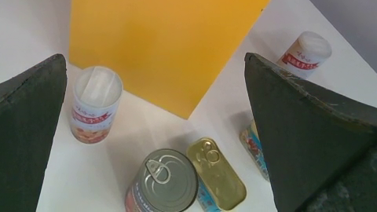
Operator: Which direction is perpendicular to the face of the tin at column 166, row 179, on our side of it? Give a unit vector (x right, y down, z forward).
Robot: (0.29, -0.45, -0.85)
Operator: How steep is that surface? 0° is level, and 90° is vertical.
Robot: 2°
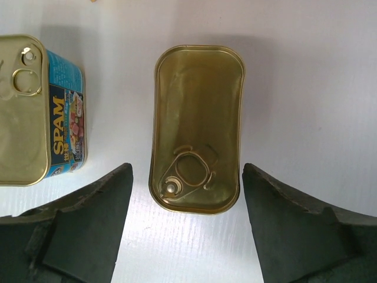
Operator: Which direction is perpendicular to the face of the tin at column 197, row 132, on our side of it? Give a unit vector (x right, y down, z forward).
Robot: (-0.15, 0.01, -0.99)
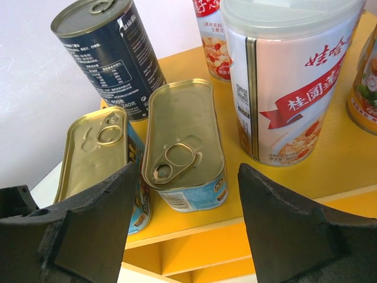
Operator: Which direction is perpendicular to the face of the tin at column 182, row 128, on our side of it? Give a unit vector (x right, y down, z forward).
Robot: (-0.22, -0.56, -0.80)
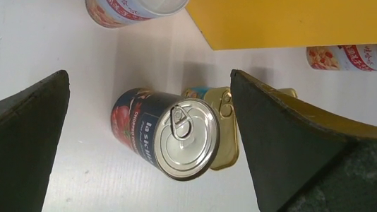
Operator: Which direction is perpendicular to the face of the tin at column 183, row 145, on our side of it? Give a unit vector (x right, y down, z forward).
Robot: (0.54, 0.14, -0.83)
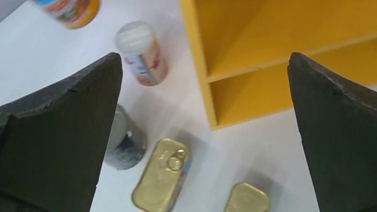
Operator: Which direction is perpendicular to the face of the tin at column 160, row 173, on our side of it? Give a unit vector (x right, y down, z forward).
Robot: (-0.12, -0.39, -0.91)
